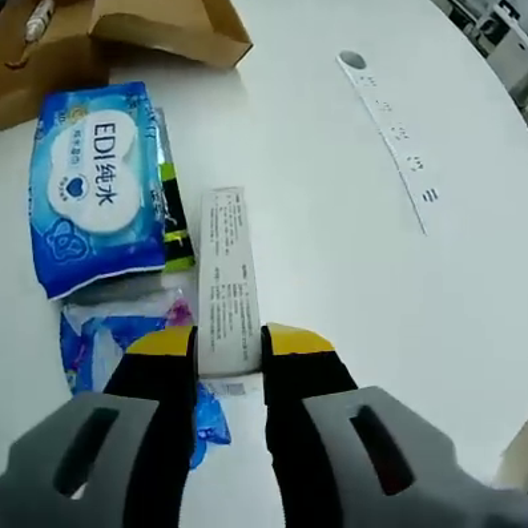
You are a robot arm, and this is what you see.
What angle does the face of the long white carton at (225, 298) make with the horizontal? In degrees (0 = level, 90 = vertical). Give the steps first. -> Normal (right, down, forward): (0.10, -0.65, -0.75)
Up: (0.20, -0.15, -0.97)
Result: 32°
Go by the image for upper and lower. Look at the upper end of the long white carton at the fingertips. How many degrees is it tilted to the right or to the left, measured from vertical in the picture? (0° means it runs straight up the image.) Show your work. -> Ends: upper (223, 187); lower (231, 377)
Result: 3° left
